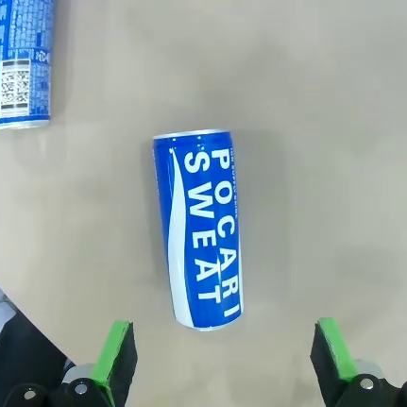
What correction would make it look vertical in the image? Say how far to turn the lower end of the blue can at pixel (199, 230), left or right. Turn it 7 deg left.
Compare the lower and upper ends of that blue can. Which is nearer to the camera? Upper.
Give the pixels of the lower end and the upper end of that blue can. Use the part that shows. (211, 329) and (188, 131)
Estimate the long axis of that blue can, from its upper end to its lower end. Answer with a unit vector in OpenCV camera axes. x=0.11, y=0.98, z=0.19
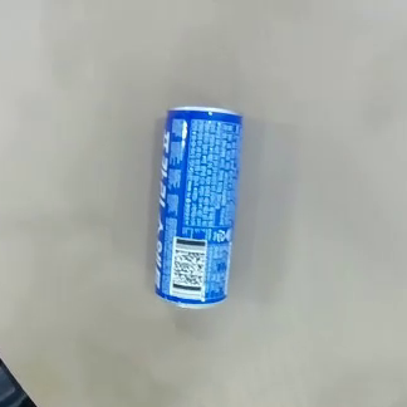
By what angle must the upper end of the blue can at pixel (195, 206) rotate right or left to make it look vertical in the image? Turn it 3 deg left.
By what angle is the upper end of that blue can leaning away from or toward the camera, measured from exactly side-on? 6 deg toward.
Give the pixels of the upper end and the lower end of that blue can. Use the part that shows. (201, 107) and (190, 306)
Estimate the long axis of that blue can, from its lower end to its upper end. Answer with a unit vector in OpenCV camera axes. x=0.06, y=-0.99, z=-0.10
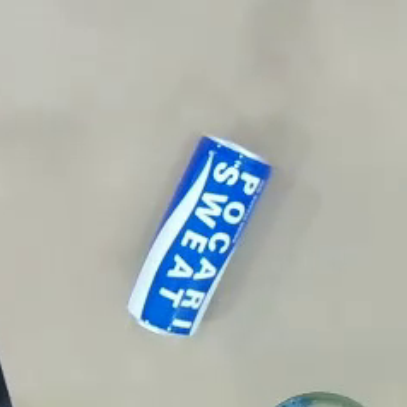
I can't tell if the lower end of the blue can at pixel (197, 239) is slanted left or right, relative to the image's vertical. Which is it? Left.
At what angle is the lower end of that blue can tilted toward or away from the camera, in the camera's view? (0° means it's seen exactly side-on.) 11 deg away.
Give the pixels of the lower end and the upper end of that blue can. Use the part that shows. (156, 332) and (240, 147)
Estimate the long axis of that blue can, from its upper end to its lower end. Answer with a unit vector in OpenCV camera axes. x=-0.40, y=0.91, z=0.12
